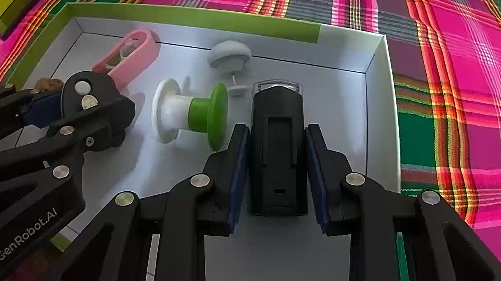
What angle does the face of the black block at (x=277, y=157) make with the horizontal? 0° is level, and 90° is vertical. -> 5°.
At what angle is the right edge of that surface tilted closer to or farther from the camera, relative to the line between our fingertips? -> 0°.
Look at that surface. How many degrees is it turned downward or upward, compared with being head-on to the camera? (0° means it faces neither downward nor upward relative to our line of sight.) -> 13° upward.
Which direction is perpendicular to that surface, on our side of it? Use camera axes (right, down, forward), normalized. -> [-0.08, -0.30, -0.95]
